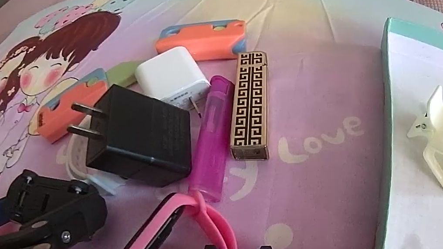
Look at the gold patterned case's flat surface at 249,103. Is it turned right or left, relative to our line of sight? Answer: Left.
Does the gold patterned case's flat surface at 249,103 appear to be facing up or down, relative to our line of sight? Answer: Up.
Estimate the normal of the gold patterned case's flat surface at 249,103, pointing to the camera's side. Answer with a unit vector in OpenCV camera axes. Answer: [-0.22, -0.58, -0.78]
